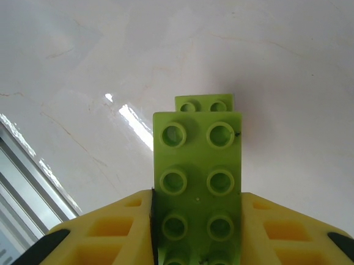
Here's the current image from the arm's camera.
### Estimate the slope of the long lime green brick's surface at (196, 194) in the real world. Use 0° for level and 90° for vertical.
11 degrees

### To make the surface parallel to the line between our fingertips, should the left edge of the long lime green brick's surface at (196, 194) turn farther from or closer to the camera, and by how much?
turn it closer to the camera by 2 degrees

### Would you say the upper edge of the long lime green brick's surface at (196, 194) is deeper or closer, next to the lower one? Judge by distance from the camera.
closer

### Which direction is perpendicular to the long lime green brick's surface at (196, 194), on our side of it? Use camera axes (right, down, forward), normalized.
x=-0.11, y=0.09, z=-0.99

